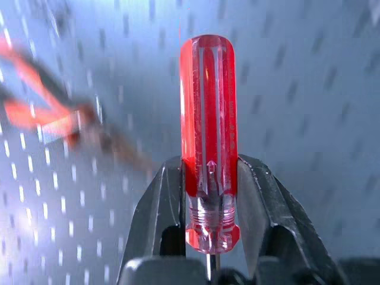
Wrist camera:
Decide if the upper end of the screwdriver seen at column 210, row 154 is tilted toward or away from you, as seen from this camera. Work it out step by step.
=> Ends: upper column 206, row 35; lower column 215, row 279
Axis, lower to upper (right, down, forward): (-0.05, -0.99, -0.09)
Result: toward
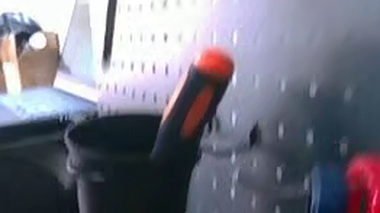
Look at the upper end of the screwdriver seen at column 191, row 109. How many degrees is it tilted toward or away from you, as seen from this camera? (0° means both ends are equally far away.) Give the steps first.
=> Ends: upper column 220, row 49; lower column 163, row 165
Axis, lower to upper (right, down, forward): (0.41, -0.91, -0.06)
Result: 4° toward
